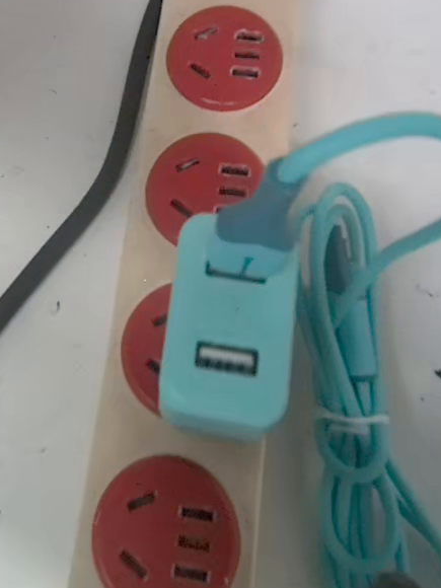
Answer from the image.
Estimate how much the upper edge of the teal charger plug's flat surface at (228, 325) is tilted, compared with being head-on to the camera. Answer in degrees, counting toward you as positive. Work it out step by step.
Normal (right, down, forward): (0.07, -0.29, -0.96)
Result: -14
